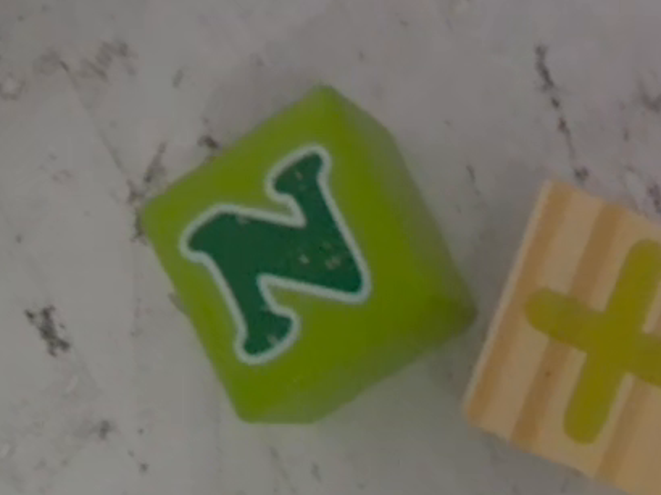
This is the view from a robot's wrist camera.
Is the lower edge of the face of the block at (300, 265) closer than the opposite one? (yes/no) Yes
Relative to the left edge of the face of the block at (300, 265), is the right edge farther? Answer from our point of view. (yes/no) No
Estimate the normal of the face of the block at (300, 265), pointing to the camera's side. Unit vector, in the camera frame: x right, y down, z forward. (-0.41, -0.15, -0.90)
